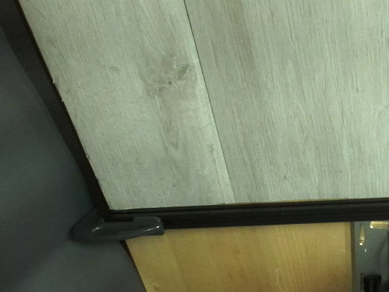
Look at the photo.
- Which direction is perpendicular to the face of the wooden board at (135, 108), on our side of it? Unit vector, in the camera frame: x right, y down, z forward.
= (-0.37, 0.37, -0.86)
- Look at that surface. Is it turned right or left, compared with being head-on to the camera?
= left
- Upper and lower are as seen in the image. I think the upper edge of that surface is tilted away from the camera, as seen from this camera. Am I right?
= no
